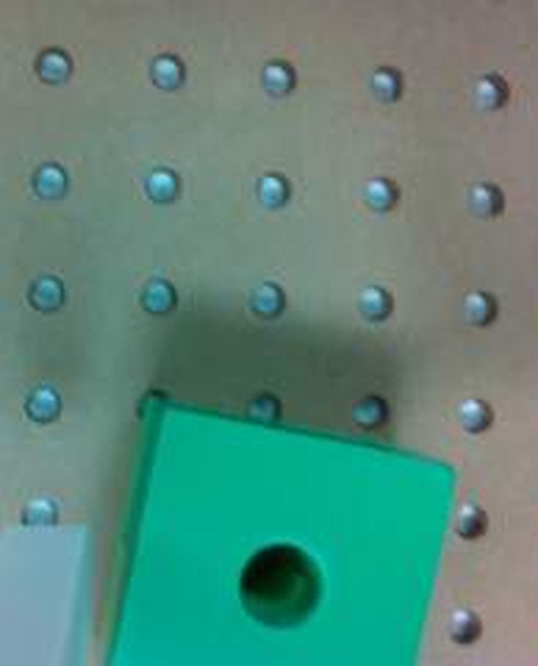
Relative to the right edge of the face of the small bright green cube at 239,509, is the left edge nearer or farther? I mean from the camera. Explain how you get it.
Normal (right, down, forward): (0.26, 0.04, -0.96)
Result: Nearer
